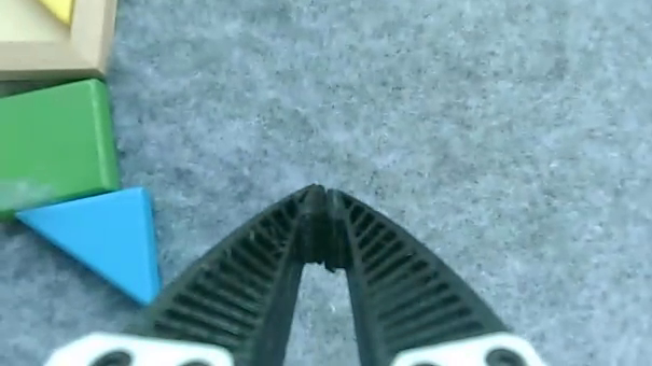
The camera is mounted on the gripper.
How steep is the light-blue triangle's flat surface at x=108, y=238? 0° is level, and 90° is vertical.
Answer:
2°.
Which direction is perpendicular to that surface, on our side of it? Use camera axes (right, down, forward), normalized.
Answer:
(0.02, -0.12, -0.99)
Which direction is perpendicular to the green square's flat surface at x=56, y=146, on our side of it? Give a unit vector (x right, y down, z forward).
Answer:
(-0.01, -0.14, -0.99)
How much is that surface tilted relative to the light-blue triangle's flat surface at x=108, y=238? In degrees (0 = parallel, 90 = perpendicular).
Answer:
2°.
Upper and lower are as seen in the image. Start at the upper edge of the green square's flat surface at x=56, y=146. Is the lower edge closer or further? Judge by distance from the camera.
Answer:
Closer.
